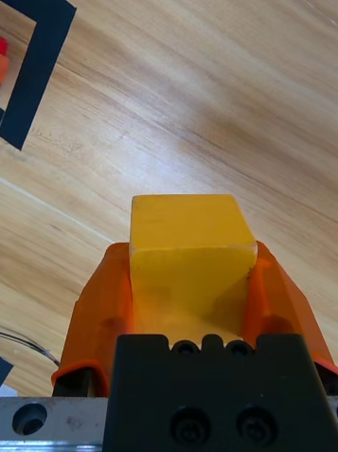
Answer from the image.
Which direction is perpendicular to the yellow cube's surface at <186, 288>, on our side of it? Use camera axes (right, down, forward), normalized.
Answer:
[0.05, 0.46, -0.88]
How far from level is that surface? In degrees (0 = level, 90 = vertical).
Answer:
11°.
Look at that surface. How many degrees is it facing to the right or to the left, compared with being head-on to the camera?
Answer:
To the right by 6°.
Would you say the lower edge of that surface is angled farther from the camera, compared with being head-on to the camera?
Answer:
Yes.
